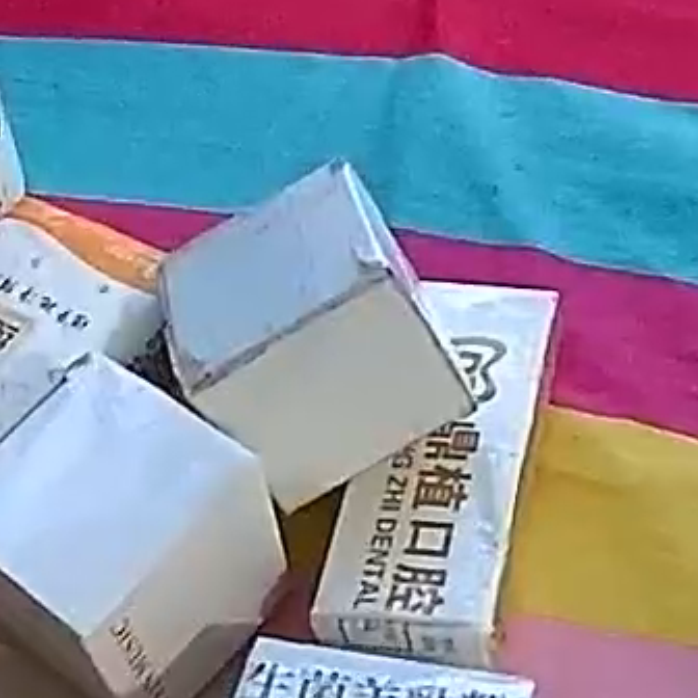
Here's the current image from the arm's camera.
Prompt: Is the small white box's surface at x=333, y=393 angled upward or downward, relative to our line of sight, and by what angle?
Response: 36° downward

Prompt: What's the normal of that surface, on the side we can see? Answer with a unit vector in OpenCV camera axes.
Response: [0.22, 0.54, -0.81]

